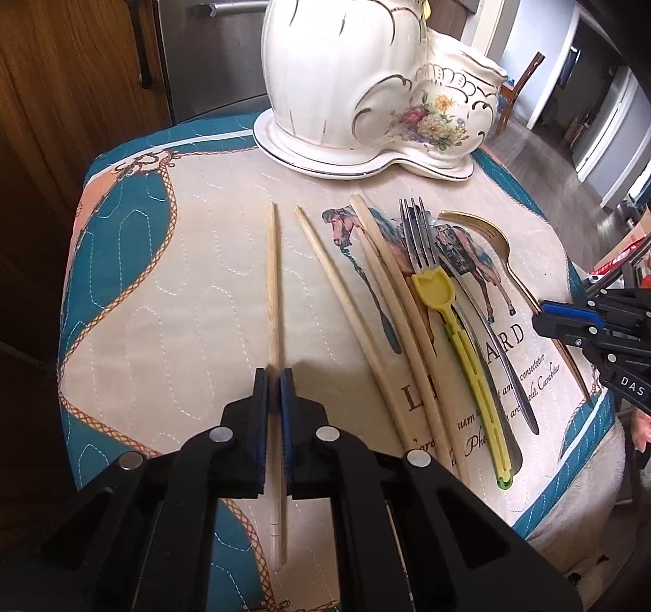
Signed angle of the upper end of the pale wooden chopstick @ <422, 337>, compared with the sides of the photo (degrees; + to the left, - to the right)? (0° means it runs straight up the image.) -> 21
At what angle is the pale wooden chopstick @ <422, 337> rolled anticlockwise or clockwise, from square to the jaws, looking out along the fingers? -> 19 degrees anticlockwise
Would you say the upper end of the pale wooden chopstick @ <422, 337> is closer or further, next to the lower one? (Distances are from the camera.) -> Further
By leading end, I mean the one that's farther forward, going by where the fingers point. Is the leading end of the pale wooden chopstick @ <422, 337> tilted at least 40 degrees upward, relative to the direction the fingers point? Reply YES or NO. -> YES
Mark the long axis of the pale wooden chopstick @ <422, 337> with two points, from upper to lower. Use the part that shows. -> <353, 195> and <466, 487>
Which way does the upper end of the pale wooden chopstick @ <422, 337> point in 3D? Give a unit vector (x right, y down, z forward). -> [-0.32, -0.89, 0.33]
